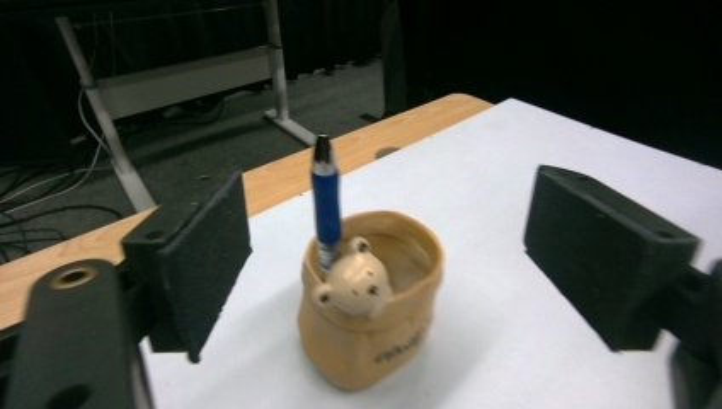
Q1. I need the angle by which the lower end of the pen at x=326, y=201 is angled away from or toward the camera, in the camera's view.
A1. 40° away from the camera

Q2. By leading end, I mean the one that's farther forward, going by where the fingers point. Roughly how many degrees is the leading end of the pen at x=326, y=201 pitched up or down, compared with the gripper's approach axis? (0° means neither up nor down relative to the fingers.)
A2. 68° down

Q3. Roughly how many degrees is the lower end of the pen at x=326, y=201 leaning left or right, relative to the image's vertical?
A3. 4° right

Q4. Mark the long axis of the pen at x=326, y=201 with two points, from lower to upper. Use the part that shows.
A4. x=331, y=267 and x=321, y=135

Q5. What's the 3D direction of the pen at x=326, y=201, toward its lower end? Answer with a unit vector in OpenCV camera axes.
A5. x=0.00, y=0.77, z=0.64

